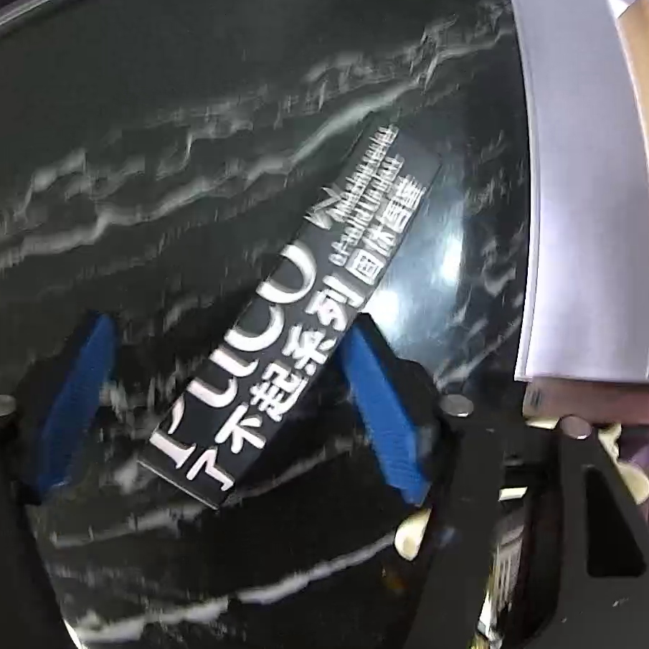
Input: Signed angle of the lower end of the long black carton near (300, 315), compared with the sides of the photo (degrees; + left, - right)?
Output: 34
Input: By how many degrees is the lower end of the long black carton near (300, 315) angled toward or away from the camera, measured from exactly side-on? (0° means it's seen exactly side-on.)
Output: 8° toward.
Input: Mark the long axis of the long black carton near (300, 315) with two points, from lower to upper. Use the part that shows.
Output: (171, 486) and (412, 131)
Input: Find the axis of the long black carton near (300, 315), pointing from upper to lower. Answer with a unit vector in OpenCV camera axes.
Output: x=-0.54, y=0.83, z=-0.12
